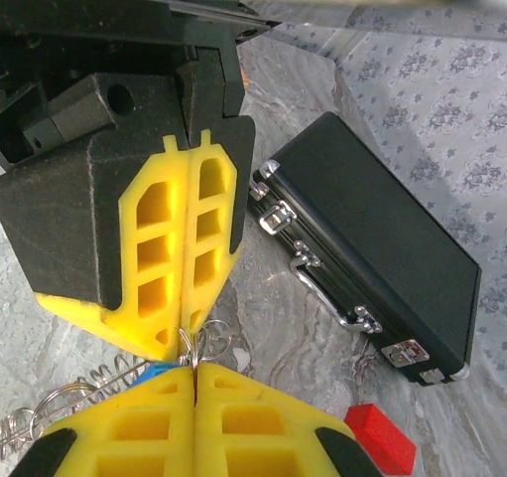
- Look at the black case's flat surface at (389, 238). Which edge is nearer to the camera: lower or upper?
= the lower edge
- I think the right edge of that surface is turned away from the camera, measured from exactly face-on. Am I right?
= yep
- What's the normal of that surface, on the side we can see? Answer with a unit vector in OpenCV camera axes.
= [0.56, -0.46, -0.68]
